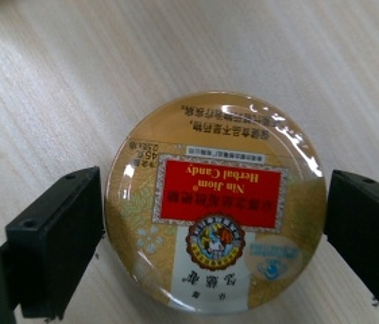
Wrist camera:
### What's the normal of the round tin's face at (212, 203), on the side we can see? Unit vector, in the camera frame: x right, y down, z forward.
x=0.09, y=0.02, z=-1.00

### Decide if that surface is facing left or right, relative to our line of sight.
Right

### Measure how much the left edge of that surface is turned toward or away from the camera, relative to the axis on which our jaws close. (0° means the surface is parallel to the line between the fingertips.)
Toward the camera by 4°

